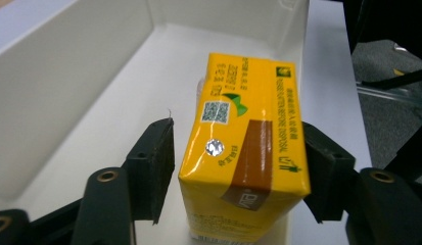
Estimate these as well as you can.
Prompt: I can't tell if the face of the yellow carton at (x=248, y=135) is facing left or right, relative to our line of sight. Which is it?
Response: Right.

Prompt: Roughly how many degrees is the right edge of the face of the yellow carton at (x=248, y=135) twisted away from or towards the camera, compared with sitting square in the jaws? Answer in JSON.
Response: {"direction": "away", "degrees": 3}

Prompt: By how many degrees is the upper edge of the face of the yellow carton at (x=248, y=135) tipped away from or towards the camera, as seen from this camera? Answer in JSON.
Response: {"direction": "away", "degrees": 28}

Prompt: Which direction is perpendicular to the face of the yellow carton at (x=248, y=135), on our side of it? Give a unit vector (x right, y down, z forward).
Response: [0.08, -0.50, -0.86]

